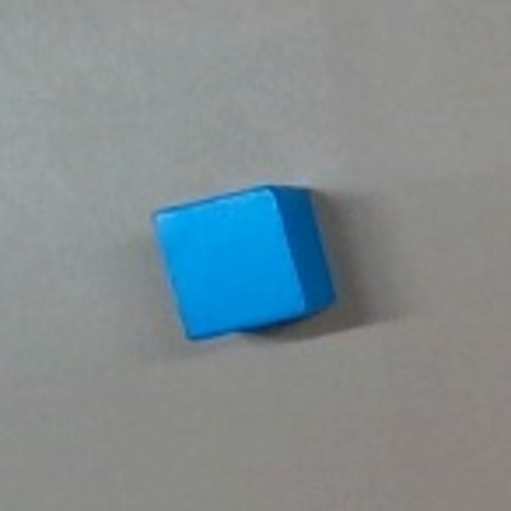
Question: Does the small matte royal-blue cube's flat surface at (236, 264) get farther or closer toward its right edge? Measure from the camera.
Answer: Closer.

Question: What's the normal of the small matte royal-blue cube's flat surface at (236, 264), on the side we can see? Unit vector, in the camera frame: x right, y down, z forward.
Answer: (-0.28, 0.03, -0.96)

